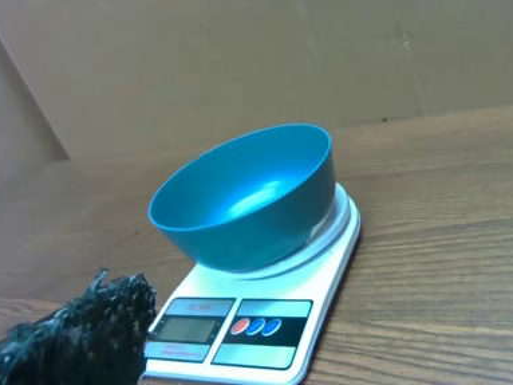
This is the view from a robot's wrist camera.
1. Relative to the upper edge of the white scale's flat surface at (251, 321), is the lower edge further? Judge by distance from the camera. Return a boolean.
false
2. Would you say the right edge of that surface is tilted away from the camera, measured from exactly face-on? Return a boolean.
false
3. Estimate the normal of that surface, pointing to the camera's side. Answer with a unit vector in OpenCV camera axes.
x=-0.42, y=-0.75, z=-0.51
